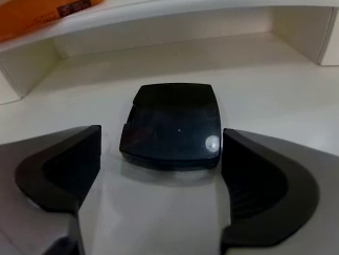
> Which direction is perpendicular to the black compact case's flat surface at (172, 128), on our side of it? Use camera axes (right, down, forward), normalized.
(-0.10, -0.51, -0.85)
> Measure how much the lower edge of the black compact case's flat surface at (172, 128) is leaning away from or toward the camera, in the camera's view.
Toward by 31°
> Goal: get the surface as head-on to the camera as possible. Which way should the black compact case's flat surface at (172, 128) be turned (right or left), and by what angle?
Turn it right by 6°
